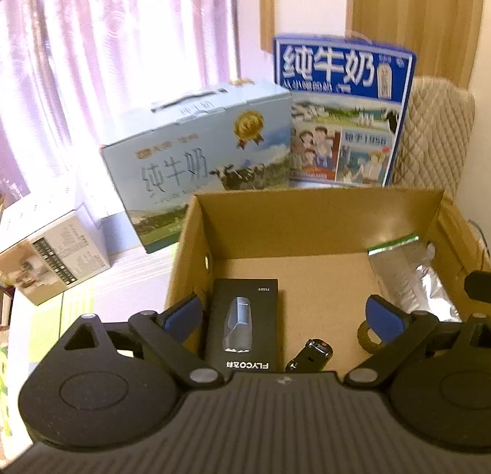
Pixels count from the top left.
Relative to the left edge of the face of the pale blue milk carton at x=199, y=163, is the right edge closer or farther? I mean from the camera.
Farther.

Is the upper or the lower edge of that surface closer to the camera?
Upper.

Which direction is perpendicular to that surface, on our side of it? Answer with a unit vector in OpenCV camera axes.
(0.43, 0.64, -0.63)

